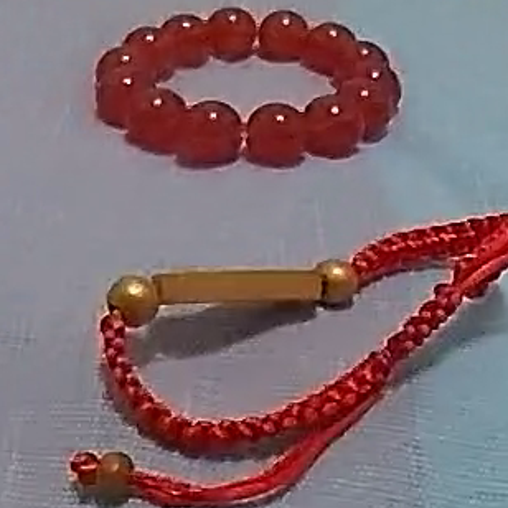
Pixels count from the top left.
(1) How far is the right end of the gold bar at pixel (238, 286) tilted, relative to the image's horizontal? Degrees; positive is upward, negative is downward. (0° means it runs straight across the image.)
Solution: 1
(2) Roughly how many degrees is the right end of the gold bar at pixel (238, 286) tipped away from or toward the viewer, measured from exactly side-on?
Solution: away by 28 degrees
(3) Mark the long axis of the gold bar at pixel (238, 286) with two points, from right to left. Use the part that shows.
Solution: (322, 286) and (154, 288)
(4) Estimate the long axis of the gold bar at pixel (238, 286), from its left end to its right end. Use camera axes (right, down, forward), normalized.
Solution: x=0.88, y=0.00, z=0.47
